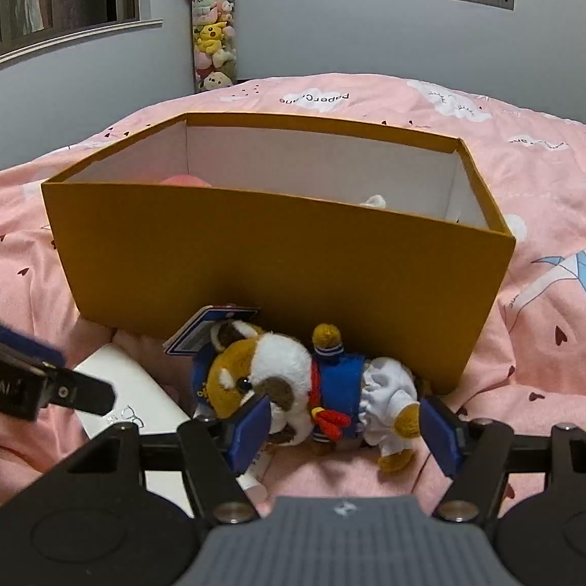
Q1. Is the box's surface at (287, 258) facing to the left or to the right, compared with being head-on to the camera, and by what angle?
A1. to the left by 18°

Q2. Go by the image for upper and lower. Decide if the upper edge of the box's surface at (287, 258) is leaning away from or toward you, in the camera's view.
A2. toward me

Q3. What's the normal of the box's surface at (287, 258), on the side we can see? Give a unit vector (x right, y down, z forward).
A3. x=-0.26, y=0.58, z=-0.77

